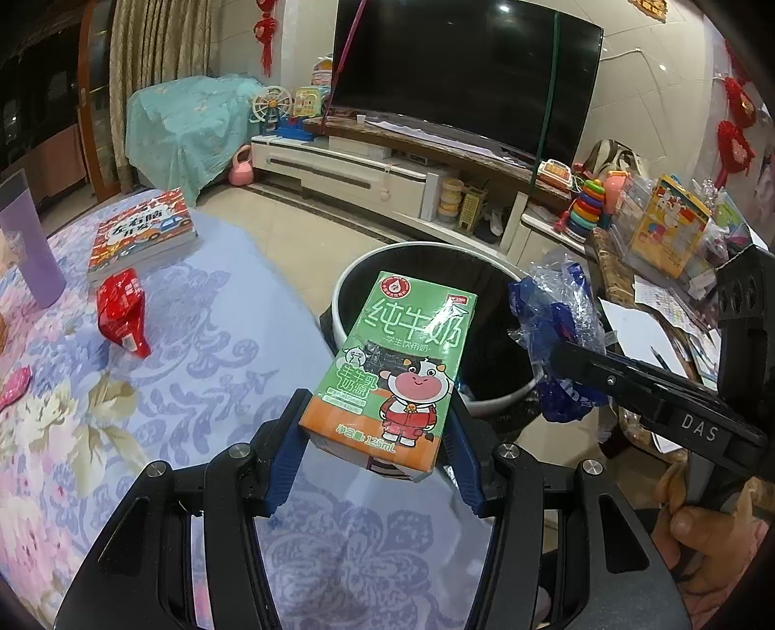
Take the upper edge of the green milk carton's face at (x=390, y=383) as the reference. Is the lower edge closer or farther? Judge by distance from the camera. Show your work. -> Normal (right, down, forward): x=0.00, y=-0.65, z=-0.76
Result: Closer.
